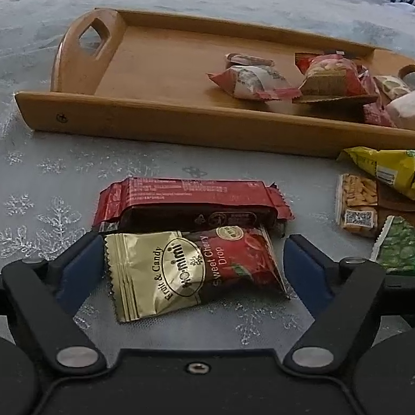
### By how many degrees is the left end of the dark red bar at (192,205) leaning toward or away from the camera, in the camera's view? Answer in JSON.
{"direction": "toward", "degrees": 8}

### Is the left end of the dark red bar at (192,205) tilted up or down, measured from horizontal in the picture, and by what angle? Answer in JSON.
{"direction": "none", "degrees": 0}

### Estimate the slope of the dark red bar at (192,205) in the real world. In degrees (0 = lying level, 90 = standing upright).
2 deg

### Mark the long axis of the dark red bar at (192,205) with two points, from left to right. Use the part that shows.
(92,203) and (293,204)

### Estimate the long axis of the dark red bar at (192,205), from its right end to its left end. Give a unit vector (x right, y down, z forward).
[-0.99, 0.00, -0.16]

